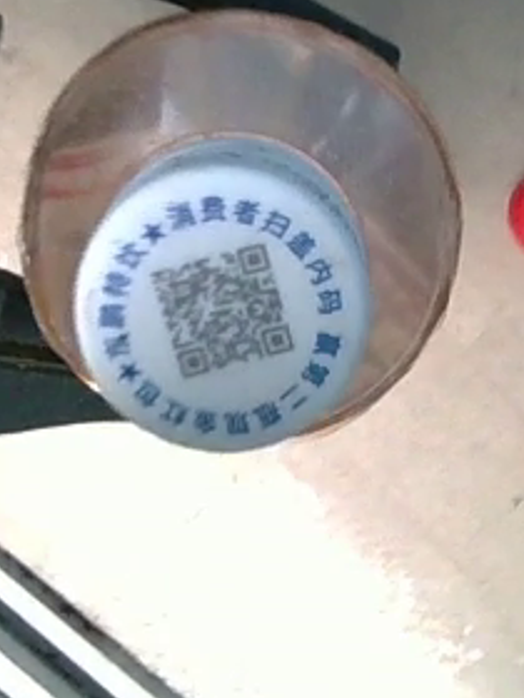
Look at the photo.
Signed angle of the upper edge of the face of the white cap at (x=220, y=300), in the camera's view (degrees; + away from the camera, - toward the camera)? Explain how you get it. Normal (right, down, forward): [-0.01, 0.27, -0.96]
Result: -13
